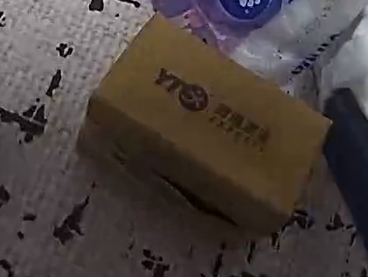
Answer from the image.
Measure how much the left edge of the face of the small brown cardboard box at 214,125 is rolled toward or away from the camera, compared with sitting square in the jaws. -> Toward by 9 degrees
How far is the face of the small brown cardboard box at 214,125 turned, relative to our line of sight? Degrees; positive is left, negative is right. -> -17
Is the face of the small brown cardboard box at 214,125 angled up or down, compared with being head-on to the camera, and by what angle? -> Up by 22 degrees
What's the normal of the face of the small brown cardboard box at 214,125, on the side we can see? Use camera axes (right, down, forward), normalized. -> x=0.22, y=-0.34, z=-0.92
